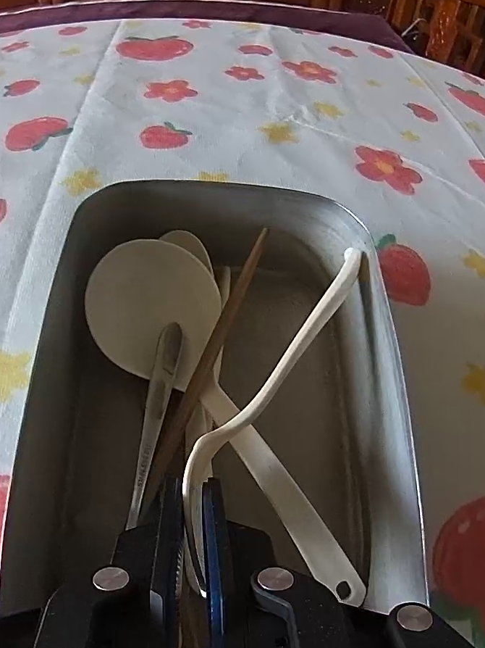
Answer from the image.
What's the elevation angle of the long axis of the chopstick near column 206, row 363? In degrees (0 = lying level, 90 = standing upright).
9 deg
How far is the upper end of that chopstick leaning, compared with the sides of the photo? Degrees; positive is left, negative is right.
-25
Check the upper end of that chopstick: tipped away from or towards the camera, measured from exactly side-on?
away
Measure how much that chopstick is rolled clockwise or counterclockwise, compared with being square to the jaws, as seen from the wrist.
clockwise by 27 deg
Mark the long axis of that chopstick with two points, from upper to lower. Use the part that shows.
column 268, row 228 and column 143, row 499
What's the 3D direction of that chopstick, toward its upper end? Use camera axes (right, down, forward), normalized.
x=0.37, y=-0.83, z=0.43
